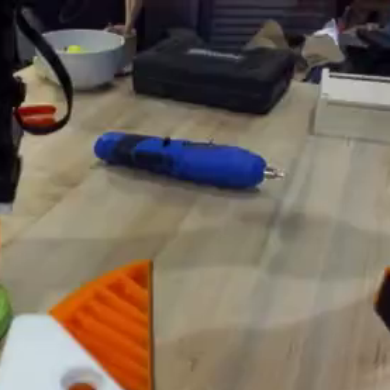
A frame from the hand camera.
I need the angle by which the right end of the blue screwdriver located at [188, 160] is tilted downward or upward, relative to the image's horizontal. 9° down
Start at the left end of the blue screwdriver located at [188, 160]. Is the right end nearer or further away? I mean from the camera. nearer
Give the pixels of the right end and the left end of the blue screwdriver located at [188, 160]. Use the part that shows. [283, 176] and [95, 145]
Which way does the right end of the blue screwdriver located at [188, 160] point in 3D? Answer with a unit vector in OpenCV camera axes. [0.95, 0.18, -0.26]
